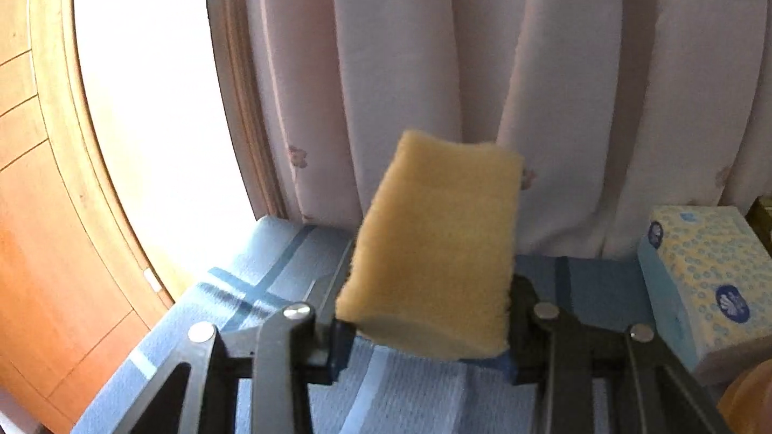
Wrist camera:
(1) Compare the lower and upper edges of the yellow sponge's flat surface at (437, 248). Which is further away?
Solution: The upper edge
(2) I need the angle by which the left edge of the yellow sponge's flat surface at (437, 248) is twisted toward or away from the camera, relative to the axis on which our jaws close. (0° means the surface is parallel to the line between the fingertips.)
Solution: 2 degrees toward the camera
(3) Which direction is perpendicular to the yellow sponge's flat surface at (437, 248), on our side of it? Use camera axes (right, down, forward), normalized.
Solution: (-0.04, -0.46, -0.89)
